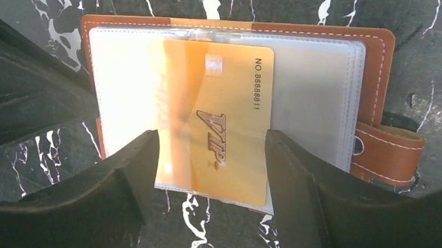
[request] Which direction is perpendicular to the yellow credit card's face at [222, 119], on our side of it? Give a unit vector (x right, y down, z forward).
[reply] x=-0.36, y=0.42, z=-0.83
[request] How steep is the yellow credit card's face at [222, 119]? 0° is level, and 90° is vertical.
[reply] 2°
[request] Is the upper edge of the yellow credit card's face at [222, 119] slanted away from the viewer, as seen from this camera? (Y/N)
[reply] N
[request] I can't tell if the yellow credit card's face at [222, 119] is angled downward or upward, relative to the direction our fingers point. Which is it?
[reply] upward
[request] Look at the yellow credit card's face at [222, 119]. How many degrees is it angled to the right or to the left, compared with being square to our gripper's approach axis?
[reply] to the left by 26°
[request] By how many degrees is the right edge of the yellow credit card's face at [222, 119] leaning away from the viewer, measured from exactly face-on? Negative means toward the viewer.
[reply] -23
